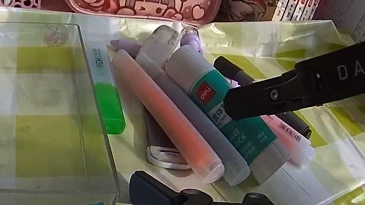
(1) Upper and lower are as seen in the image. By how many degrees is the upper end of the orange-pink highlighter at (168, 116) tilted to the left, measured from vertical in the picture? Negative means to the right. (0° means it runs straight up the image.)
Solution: 40
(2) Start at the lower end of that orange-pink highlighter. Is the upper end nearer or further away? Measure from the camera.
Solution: Further away.
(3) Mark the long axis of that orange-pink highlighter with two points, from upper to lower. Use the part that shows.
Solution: (114, 55) and (218, 179)
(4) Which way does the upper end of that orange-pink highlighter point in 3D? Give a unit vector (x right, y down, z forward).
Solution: (-0.56, -0.57, 0.61)
